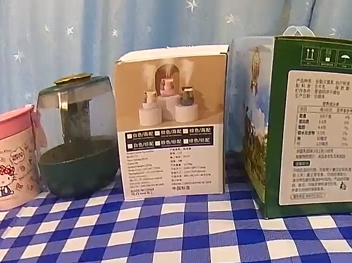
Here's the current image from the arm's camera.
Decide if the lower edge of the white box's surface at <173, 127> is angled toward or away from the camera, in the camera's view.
away
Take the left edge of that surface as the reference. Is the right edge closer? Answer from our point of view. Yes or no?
yes
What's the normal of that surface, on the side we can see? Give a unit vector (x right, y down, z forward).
(-0.15, 0.23, -0.96)
